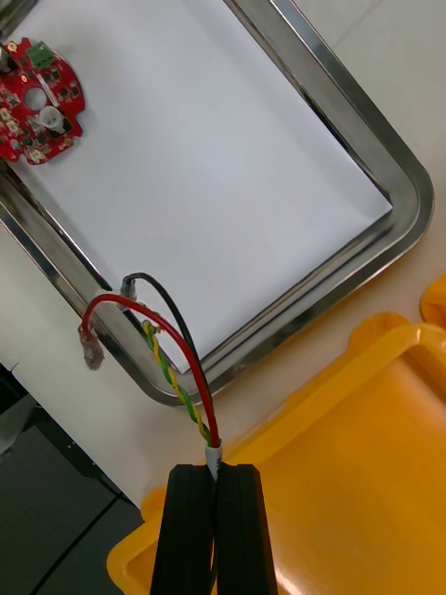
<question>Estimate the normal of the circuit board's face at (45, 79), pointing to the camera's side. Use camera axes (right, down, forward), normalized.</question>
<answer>x=0.03, y=0.15, z=-0.99</answer>
